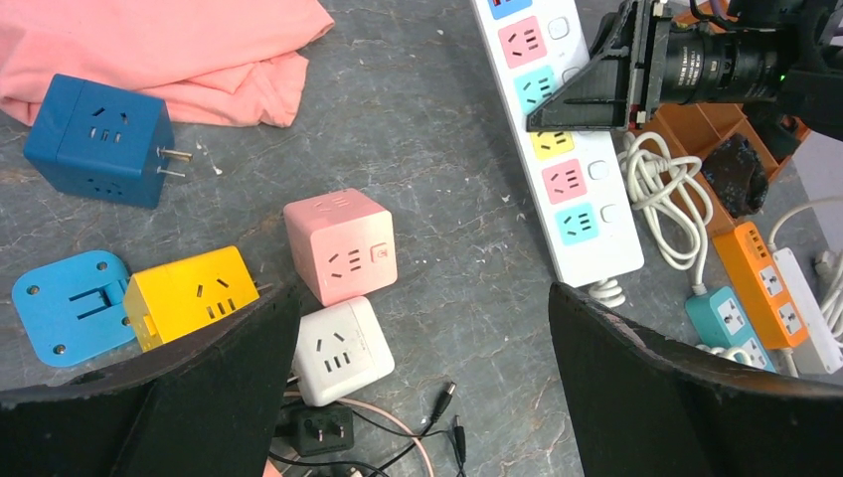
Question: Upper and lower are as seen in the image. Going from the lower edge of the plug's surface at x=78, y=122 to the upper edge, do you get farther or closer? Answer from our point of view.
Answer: Farther.

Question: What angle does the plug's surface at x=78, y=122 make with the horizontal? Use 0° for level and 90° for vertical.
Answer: 0 degrees.

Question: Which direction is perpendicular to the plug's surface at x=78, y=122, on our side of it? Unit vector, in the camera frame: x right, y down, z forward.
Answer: [0.38, -0.29, -0.88]

